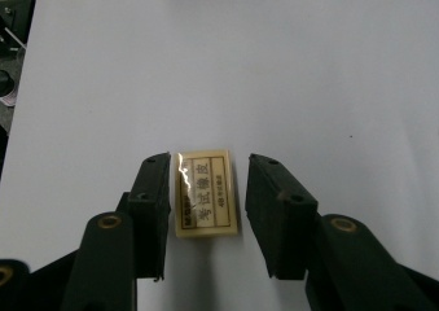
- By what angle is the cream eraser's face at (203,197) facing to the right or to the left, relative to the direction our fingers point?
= left by 9°
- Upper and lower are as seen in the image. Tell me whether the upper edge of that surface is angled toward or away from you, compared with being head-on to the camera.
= away
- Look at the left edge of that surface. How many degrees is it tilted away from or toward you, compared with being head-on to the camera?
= away by 3°
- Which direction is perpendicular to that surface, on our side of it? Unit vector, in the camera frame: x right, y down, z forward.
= (0.01, -0.34, -0.94)
